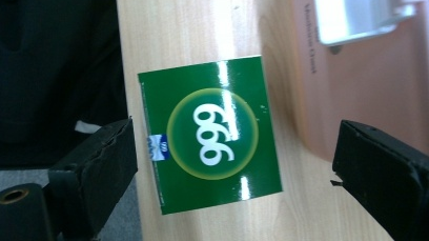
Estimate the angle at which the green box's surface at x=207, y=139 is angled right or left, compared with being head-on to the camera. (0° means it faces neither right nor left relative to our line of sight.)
right by 3°
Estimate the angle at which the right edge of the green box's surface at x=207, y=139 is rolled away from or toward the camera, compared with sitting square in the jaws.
away by 4°
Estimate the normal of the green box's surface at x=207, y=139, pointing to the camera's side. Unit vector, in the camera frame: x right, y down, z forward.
[0.07, 0.01, -1.00]
